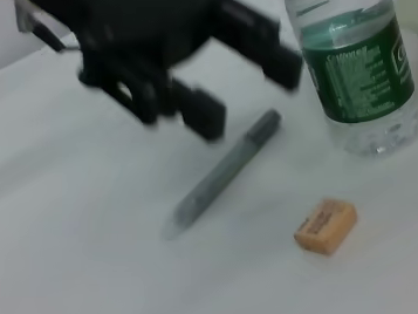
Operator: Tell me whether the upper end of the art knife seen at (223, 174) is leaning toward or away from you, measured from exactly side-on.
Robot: away
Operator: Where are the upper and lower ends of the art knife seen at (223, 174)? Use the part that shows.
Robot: (278, 112) and (166, 236)
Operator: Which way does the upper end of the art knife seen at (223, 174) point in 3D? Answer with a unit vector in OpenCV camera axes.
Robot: x=0.60, y=-0.64, z=0.47
